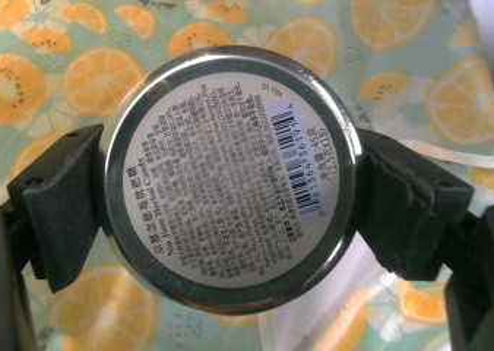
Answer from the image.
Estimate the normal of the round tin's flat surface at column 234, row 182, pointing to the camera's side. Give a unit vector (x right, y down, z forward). x=0.17, y=0.12, z=-0.98
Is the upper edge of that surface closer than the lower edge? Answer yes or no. Yes.
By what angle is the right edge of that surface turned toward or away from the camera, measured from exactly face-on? Away by 8 degrees.
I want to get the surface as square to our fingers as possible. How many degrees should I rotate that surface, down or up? Turn it down by 10 degrees.
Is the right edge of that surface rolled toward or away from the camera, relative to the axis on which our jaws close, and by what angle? Away by 2 degrees.
